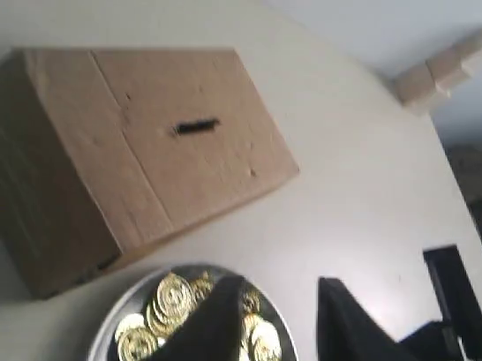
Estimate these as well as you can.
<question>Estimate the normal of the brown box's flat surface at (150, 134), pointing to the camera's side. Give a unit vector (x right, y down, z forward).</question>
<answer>(0.62, -0.44, -0.65)</answer>
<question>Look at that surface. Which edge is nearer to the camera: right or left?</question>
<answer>The left edge</answer>
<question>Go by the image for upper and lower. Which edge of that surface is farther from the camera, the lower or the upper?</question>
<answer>The upper edge</answer>
